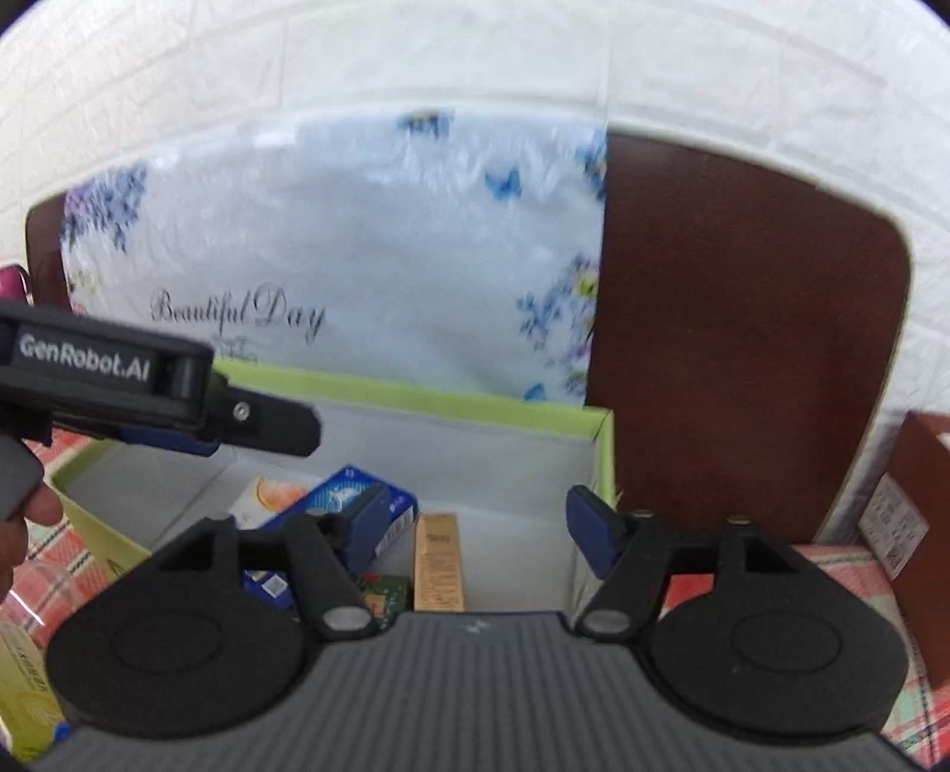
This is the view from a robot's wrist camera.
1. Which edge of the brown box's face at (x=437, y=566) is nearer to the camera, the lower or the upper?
The lower edge
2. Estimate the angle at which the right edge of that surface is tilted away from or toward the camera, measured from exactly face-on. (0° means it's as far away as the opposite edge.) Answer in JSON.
{"direction": "toward", "degrees": 4}
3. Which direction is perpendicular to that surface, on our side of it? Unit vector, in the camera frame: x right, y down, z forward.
[0.00, -0.88, -0.47]
